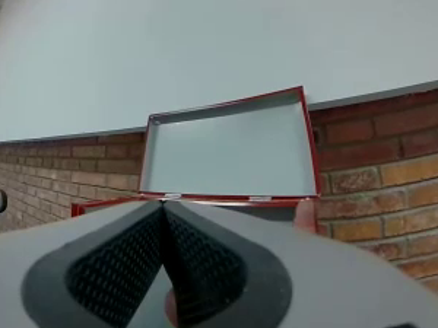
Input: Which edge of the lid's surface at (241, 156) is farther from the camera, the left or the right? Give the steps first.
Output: Normal (right, down, forward): [-0.37, -0.17, -0.92]
Result: Left.
